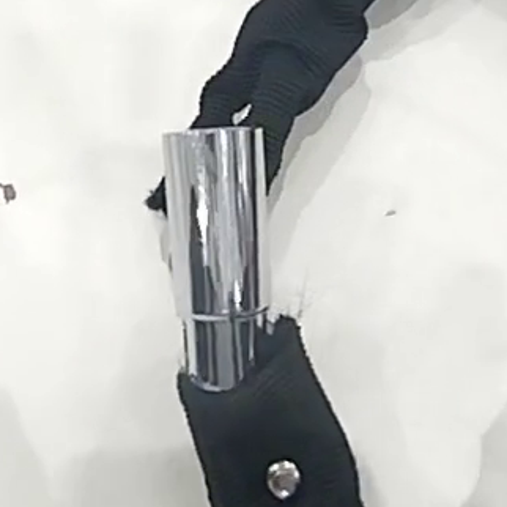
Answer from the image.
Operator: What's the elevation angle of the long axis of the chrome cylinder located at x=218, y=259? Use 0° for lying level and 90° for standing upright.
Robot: 15°.
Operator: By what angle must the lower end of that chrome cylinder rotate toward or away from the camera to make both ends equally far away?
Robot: Turn it away from the camera by 6°.
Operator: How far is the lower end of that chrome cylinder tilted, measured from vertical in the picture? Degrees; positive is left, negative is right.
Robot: -3
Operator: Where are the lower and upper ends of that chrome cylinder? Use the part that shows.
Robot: x=226, y=390 and x=210, y=126
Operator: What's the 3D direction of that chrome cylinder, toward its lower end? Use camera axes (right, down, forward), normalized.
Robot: (0.06, 0.99, -0.10)
